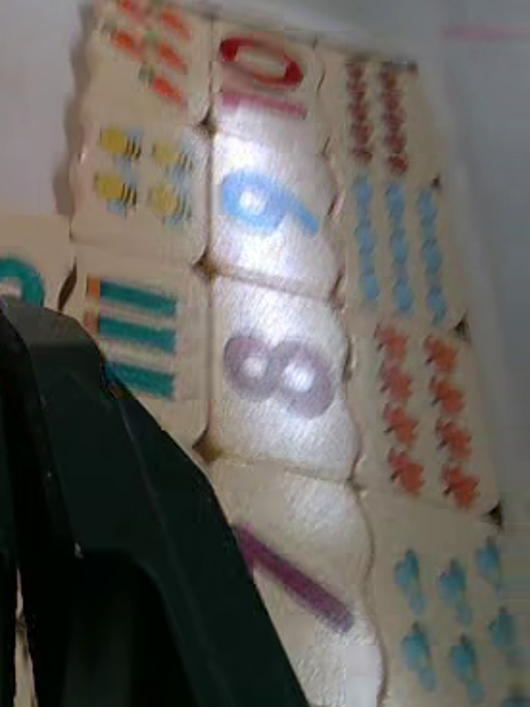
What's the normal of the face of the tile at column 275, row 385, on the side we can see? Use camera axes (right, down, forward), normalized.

x=0.52, y=-0.37, z=-0.77

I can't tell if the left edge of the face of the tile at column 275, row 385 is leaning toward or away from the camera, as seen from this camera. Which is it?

toward the camera

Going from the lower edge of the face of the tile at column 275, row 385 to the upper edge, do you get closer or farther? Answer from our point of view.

farther

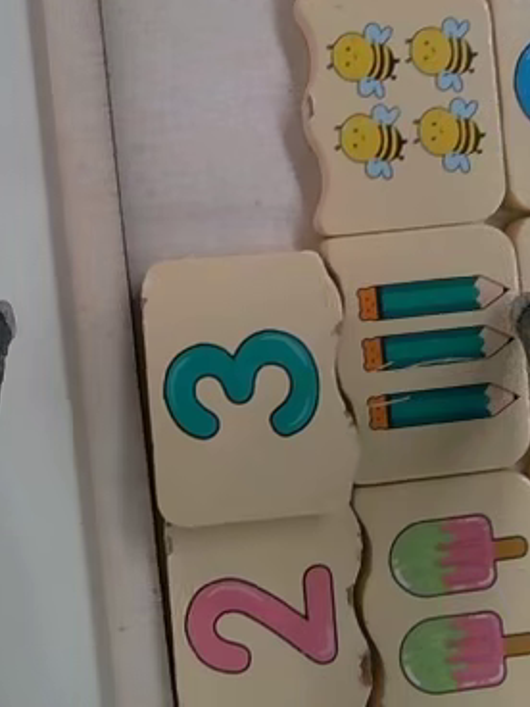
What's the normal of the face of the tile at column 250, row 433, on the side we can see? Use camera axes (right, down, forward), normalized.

x=0.09, y=0.15, z=-0.98

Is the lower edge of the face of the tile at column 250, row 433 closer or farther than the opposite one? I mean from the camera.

farther

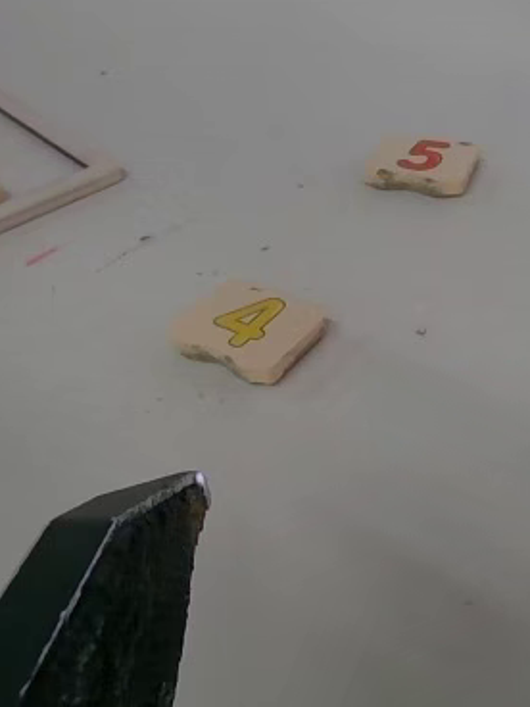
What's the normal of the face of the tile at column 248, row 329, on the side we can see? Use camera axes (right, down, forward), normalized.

x=-0.19, y=-0.74, z=-0.65

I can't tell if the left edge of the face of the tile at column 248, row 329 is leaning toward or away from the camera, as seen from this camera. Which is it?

away from the camera

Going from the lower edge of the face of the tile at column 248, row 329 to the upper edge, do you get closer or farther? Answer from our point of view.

farther

